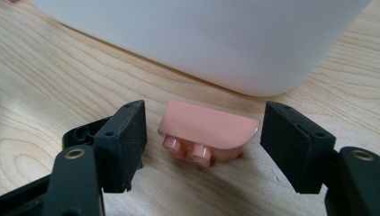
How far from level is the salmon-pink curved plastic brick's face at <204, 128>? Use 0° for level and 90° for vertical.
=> 5 deg
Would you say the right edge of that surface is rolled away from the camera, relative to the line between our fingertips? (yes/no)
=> no
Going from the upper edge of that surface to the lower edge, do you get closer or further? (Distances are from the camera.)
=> closer
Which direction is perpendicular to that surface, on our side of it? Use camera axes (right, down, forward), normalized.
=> [-0.13, -0.37, -0.92]
